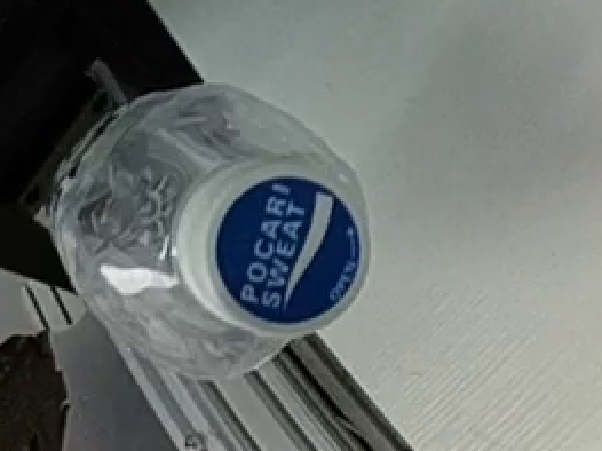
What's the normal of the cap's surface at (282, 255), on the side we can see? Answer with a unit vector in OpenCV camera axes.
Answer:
x=0.24, y=0.15, z=-0.96
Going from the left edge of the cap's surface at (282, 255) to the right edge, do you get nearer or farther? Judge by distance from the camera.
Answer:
farther
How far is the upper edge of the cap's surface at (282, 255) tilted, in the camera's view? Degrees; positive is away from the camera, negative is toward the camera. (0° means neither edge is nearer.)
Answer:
-11
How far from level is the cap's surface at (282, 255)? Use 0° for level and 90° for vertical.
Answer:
51°
